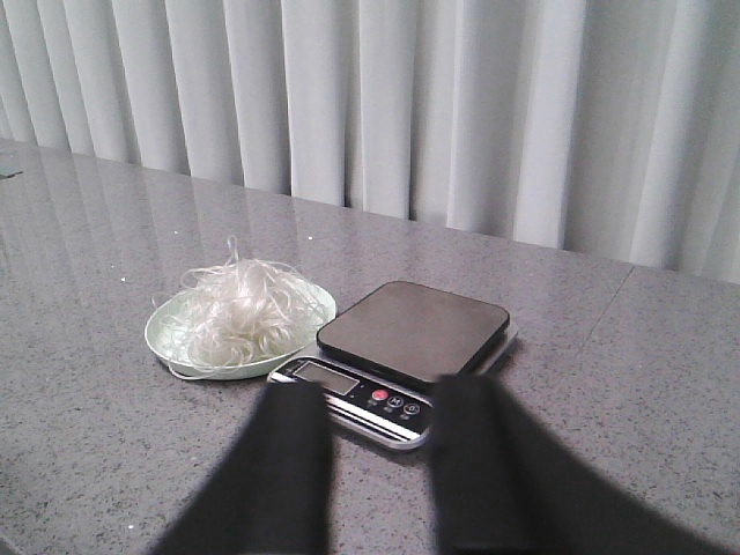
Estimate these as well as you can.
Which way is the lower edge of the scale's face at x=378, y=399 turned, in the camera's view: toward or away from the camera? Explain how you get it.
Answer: Normal (right, down, forward): x=-0.09, y=-0.86, z=-0.51
Result: Toward
